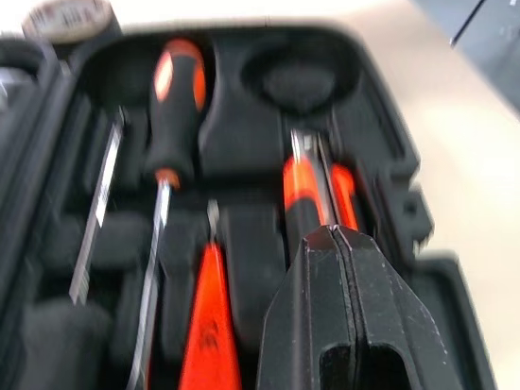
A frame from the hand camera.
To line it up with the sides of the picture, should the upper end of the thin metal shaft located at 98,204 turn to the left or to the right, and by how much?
turn it to the left by 14°
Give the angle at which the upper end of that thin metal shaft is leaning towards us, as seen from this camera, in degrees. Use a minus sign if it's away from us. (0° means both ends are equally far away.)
-38
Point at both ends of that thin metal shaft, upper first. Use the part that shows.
123,109 and 73,303
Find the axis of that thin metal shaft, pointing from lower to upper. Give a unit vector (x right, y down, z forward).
(-0.05, -0.77, 0.64)
